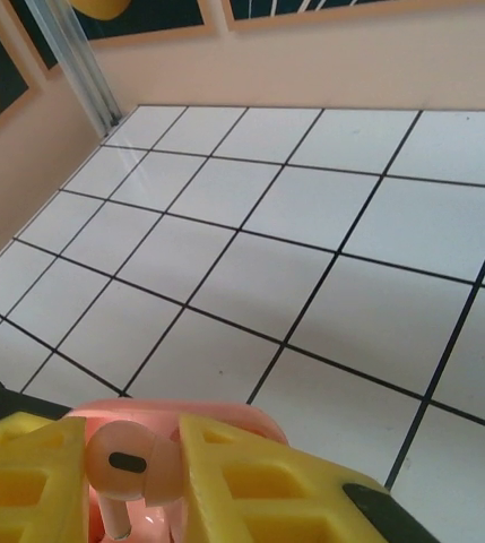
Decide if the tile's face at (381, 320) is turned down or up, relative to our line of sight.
Up.

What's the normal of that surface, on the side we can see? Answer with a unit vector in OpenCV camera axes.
[-0.23, -0.62, -0.75]

